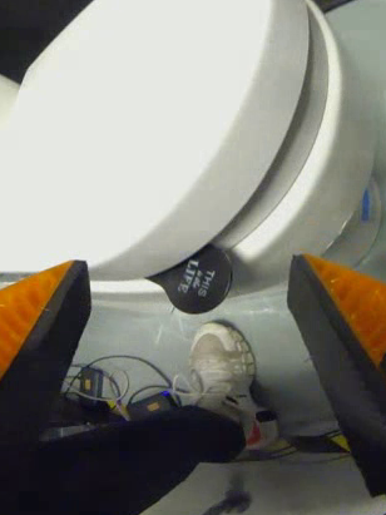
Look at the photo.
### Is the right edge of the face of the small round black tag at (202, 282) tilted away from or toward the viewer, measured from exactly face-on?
Toward

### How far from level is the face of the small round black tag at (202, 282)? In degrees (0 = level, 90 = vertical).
9 degrees

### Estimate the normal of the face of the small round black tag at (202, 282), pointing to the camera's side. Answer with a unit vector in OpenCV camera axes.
x=-0.52, y=-0.05, z=-0.85

